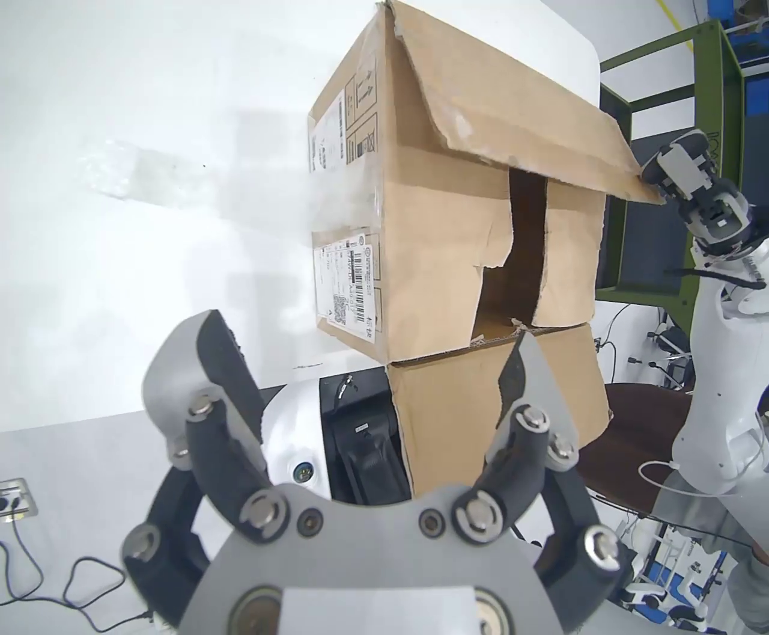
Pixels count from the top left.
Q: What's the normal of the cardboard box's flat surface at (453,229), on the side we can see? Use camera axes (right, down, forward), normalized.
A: [0.53, 0.15, -0.84]
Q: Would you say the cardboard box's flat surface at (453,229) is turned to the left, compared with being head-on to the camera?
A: no
